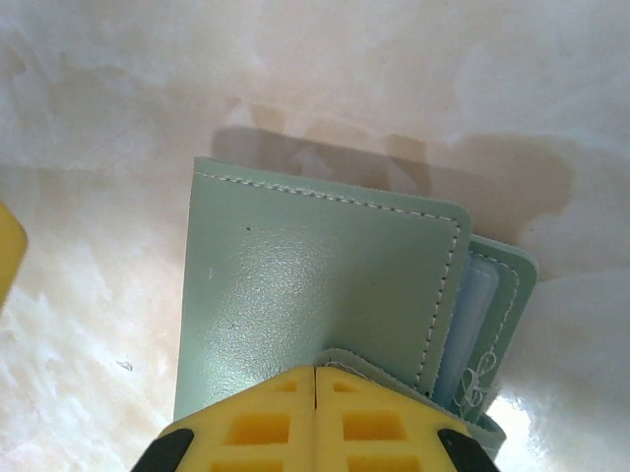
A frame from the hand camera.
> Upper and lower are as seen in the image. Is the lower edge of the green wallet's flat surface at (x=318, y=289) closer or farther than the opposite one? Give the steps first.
Normal (right, down, forward): x=-0.31, y=0.16, z=-0.94
Result: farther
